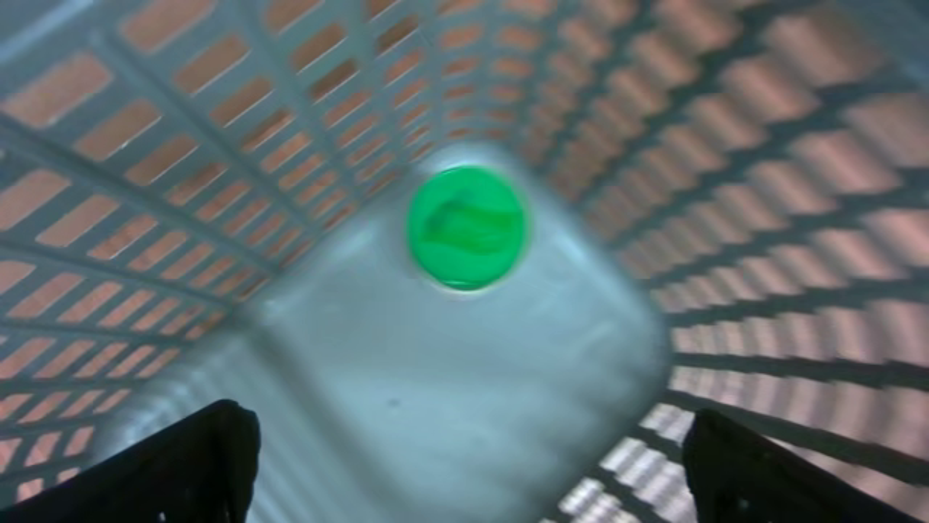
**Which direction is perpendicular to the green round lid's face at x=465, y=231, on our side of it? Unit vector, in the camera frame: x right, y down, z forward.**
x=-0.06, y=0.14, z=-0.99

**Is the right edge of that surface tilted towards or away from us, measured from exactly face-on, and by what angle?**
Towards by 4 deg.

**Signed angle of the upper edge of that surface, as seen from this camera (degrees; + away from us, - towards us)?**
-5

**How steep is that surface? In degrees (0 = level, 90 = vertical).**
19 deg.

